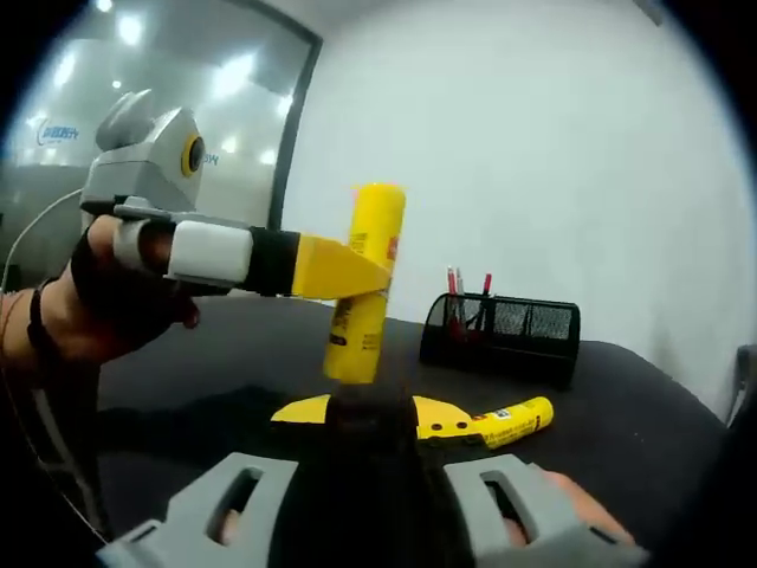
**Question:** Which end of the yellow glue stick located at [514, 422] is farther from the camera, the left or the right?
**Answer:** Right.

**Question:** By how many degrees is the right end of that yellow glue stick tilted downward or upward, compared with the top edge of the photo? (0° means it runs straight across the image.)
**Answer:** 18° up.

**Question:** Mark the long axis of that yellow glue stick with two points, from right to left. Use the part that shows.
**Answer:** [552, 408] and [474, 433]

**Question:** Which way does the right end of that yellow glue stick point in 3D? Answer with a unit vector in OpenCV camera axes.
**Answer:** x=0.96, y=0.11, z=0.26

